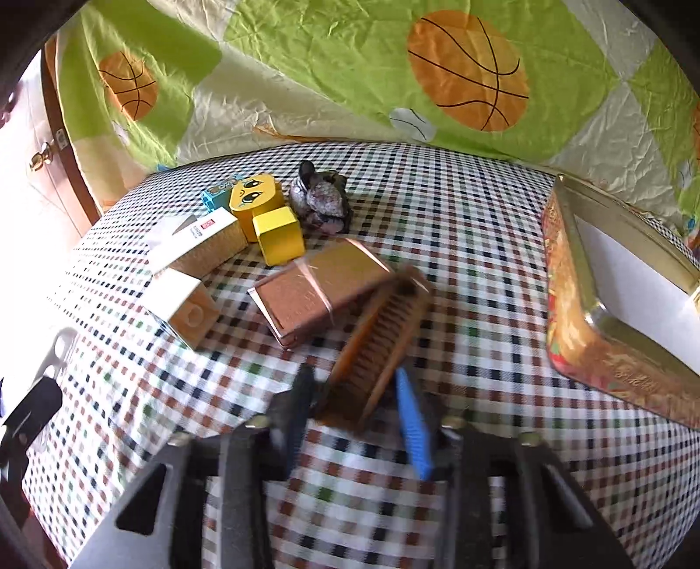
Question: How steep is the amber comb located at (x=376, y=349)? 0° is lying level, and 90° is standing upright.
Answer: 1°

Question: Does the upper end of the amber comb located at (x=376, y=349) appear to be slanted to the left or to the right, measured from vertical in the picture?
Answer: to the right

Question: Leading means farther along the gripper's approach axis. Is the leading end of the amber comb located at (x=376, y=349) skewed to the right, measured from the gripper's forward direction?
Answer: yes

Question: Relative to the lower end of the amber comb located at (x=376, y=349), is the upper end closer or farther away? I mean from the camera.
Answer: farther away

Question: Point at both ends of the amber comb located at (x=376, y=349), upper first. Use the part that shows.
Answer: (x=417, y=269) and (x=331, y=428)

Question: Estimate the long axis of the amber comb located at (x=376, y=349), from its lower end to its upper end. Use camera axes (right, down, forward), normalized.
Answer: x=0.48, y=-0.68, z=0.56

